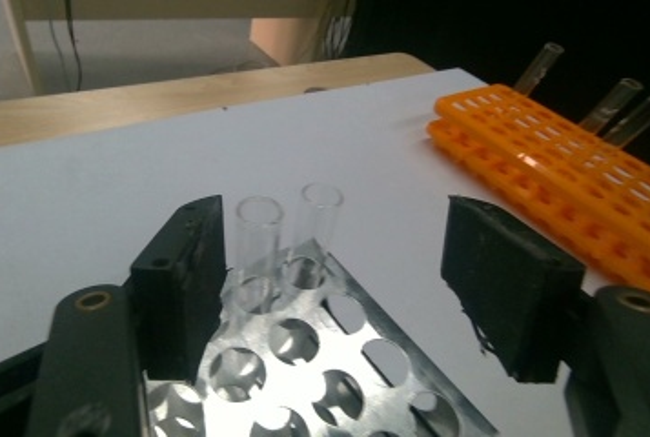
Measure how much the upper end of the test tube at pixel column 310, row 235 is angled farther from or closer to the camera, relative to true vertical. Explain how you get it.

Ends: upper column 321, row 183; lower column 300, row 288
Axis, lower to upper (right, down, forward): [0.17, -0.76, -0.63]
Up: [0.24, -0.71, -0.67]
Result: 3° farther

